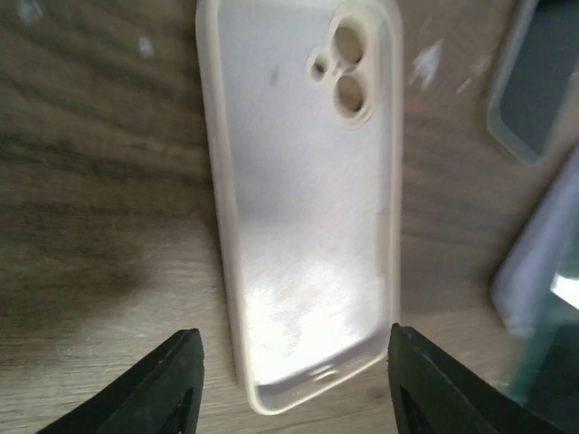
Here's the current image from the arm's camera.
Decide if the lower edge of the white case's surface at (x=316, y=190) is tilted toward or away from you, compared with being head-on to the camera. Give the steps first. Normal (right, down, forward): (0.53, 0.19, -0.83)
Result: away
